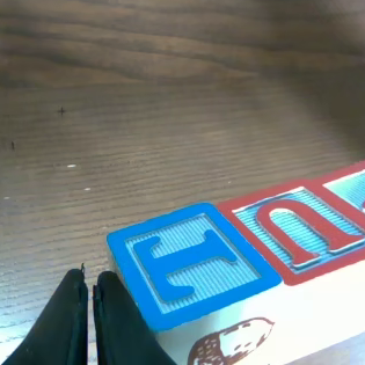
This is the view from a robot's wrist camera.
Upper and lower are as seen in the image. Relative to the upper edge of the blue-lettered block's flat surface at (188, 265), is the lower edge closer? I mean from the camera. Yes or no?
yes
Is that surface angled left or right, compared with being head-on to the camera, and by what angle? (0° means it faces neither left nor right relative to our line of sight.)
right by 5 degrees
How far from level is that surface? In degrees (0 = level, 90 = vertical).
51 degrees
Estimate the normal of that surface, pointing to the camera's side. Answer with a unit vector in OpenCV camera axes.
[0.04, -0.77, -0.64]
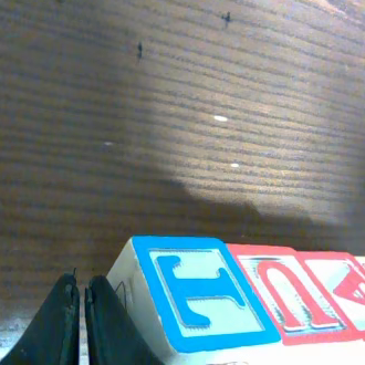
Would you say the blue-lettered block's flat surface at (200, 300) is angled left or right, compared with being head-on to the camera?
right
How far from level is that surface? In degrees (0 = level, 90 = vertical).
46 degrees
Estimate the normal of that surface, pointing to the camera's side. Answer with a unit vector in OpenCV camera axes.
[0.48, -0.66, -0.58]
